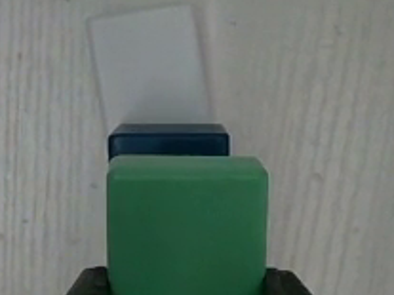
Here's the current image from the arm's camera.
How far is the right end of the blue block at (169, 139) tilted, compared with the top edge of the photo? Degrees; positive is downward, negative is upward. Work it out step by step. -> Ends: right (229, 139); left (109, 139)
Result: 0
